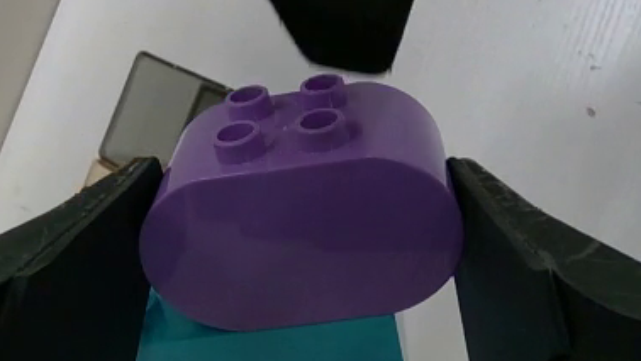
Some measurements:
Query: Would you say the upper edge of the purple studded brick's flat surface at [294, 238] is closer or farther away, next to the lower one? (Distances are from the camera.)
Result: Closer.
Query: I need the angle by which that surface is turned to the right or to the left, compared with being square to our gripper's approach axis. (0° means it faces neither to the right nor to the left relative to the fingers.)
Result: To the left by 2°.
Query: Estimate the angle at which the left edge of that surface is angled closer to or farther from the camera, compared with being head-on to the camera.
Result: Farther from the camera by 5°.
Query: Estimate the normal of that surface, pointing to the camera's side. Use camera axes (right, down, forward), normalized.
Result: (-0.04, 0.52, -0.85)
